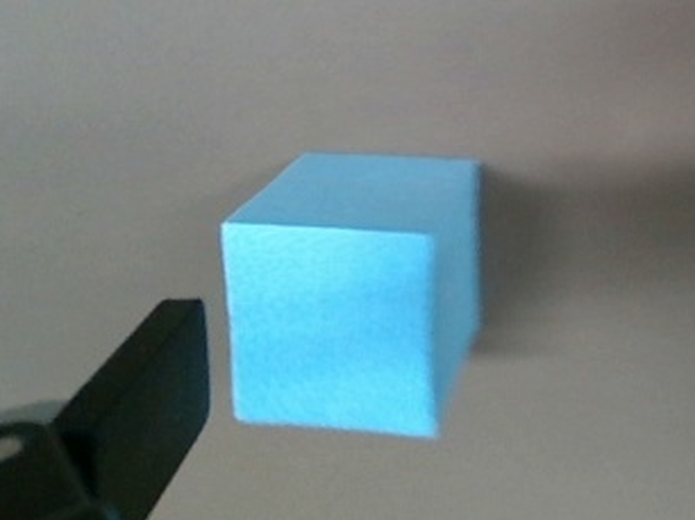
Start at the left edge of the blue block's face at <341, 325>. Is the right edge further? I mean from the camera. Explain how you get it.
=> Normal (right, down, forward): x=-0.30, y=0.37, z=-0.88
Result: No
